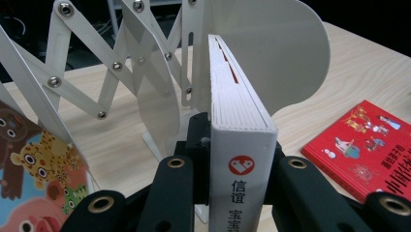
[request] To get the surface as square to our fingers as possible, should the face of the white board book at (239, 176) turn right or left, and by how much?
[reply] Turn it 2° right
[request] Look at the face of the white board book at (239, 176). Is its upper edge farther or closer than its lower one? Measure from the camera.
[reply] Closer
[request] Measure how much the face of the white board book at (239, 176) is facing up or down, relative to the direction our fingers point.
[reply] 9° down
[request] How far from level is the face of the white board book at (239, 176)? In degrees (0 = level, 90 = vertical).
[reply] 72°
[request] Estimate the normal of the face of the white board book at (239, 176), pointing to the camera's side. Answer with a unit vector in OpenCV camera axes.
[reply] x=-0.04, y=0.45, z=-0.89
